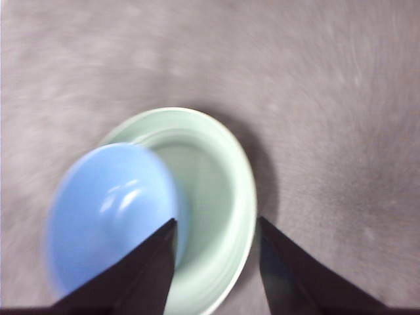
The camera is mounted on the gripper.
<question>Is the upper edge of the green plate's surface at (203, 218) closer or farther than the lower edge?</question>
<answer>Farther</answer>
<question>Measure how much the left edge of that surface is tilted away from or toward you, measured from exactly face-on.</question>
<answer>Away by 33°</answer>
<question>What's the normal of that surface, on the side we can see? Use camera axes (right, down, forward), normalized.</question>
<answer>(-0.52, -0.29, -0.80)</answer>
